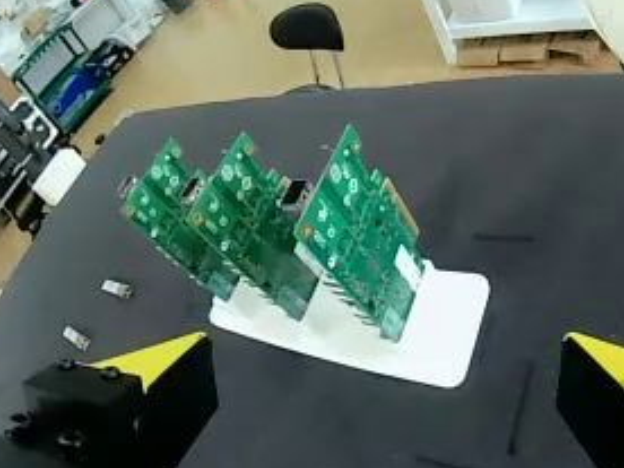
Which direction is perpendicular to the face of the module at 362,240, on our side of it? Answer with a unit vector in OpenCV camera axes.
x=0.76, y=0.12, z=-0.64

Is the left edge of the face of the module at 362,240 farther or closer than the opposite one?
Closer

